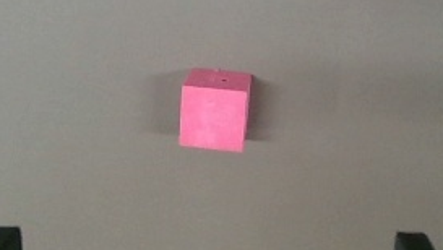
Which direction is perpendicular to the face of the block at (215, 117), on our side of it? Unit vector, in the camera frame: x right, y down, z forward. x=-0.11, y=0.34, z=-0.93
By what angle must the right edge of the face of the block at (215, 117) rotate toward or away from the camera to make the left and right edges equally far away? turn it 7° away from the camera
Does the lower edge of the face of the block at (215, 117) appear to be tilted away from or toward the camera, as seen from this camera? away
